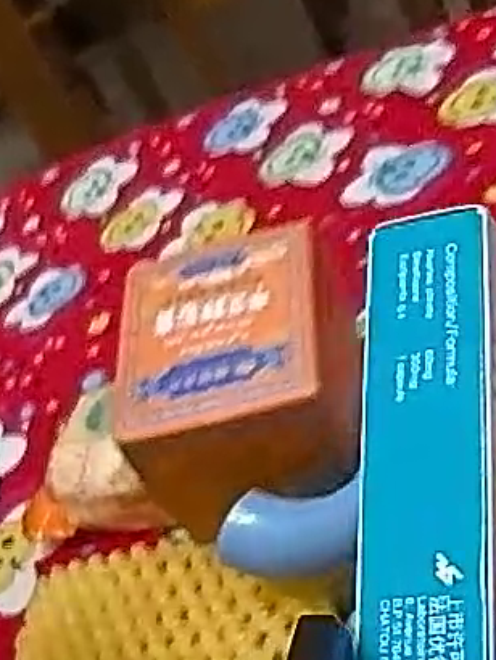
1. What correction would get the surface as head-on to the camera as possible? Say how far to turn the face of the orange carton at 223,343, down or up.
Turn it 39° down.
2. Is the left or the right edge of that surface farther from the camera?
The left edge.
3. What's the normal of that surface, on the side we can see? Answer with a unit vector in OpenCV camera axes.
[-0.37, -0.59, -0.72]
